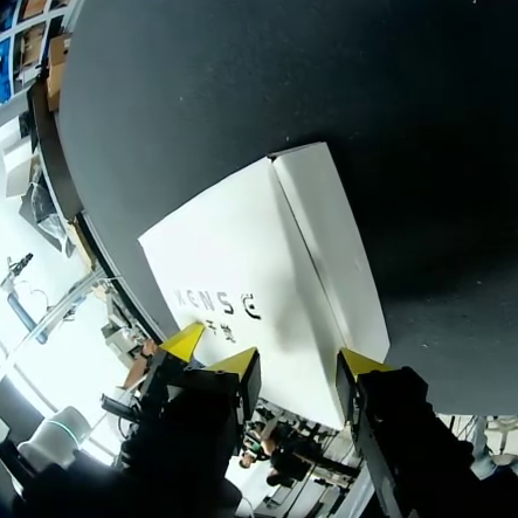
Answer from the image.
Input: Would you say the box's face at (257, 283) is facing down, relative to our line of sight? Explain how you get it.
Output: Normal (right, down, forward): [-0.69, 0.36, -0.63]
Result: yes
